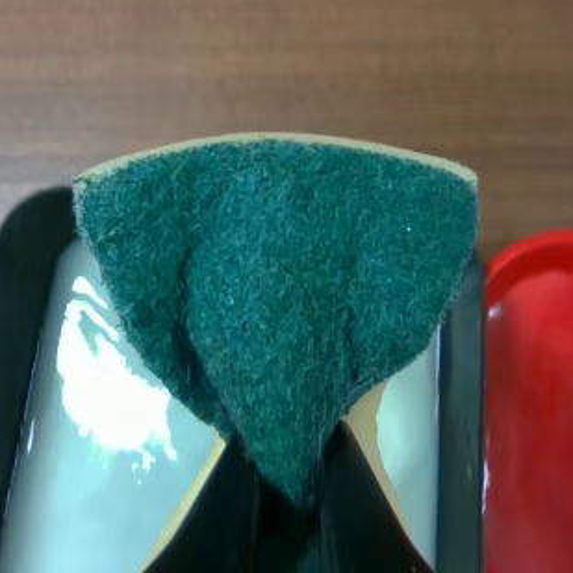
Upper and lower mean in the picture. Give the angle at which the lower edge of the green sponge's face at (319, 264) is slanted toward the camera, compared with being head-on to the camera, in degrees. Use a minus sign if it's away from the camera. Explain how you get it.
Normal (right, down, forward): x=0.08, y=0.10, z=-0.99
Result: -4
